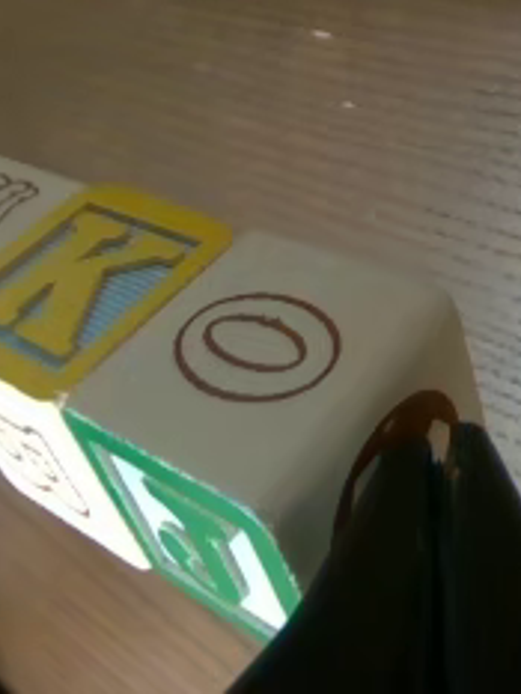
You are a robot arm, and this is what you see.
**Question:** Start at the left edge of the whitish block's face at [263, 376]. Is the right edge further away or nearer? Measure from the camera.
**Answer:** Nearer

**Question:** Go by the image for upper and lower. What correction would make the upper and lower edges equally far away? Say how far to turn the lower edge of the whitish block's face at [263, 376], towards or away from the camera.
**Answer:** Turn it 38 degrees away from the camera

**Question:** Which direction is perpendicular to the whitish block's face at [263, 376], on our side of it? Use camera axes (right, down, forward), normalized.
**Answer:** [-0.31, -0.61, -0.73]

